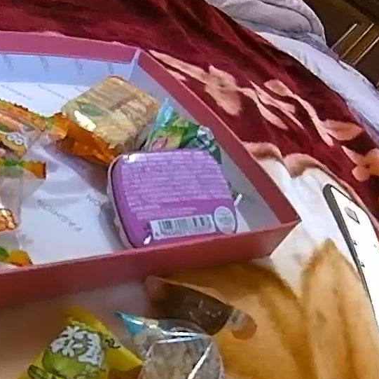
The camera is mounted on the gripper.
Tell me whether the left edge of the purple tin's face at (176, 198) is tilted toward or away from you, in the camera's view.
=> Toward.
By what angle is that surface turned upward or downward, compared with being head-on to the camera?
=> Up by 24°.
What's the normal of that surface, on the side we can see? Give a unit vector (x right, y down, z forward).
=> x=0.45, y=-0.38, z=-0.81
